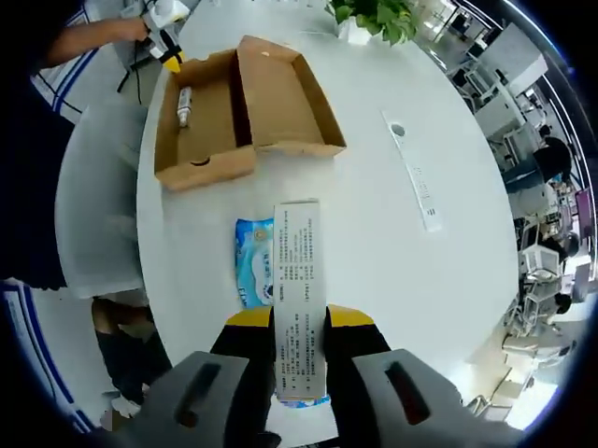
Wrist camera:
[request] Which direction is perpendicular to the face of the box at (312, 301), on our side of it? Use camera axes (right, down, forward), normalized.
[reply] [-0.07, -0.32, -0.95]
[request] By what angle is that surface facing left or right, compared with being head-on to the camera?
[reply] 0 deg
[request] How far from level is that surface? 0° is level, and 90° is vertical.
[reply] 14 deg
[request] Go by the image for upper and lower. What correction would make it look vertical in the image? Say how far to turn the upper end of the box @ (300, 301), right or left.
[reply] 0 deg
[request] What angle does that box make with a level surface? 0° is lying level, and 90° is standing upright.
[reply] 9 deg
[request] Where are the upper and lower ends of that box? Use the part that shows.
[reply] (299, 201) and (300, 400)
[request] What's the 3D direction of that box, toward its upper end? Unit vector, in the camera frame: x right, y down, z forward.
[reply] [0.00, -0.95, 0.32]
